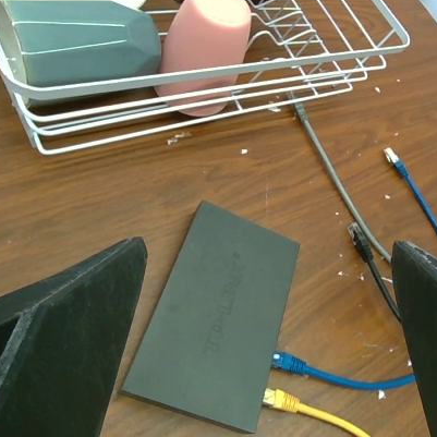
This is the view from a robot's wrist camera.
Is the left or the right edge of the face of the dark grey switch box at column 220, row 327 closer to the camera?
left
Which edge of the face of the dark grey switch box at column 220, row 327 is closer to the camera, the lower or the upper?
lower
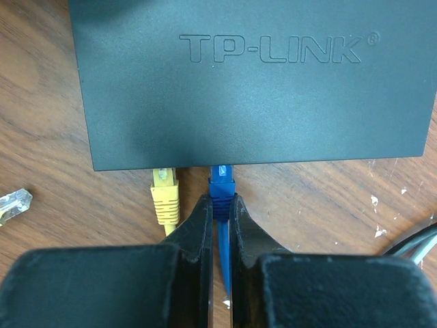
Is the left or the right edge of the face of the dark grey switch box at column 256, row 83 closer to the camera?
left
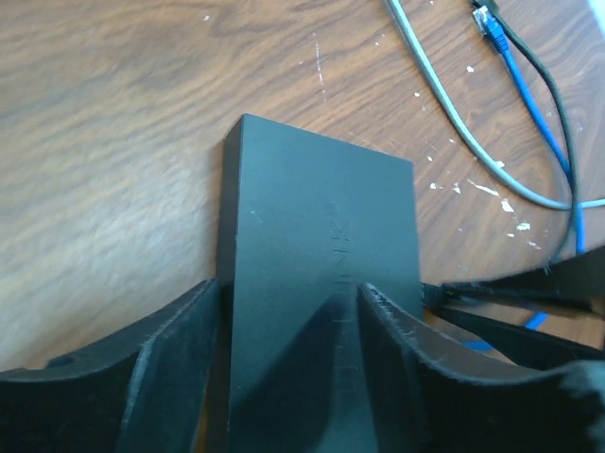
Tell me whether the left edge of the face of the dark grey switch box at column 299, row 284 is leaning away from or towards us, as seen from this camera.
towards
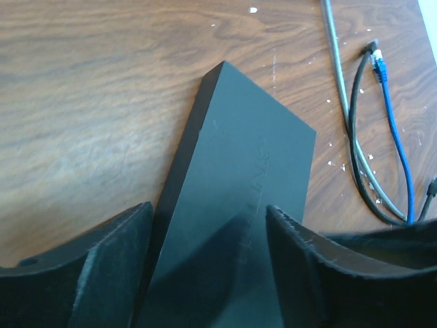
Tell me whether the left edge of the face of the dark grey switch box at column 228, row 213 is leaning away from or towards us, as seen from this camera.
towards
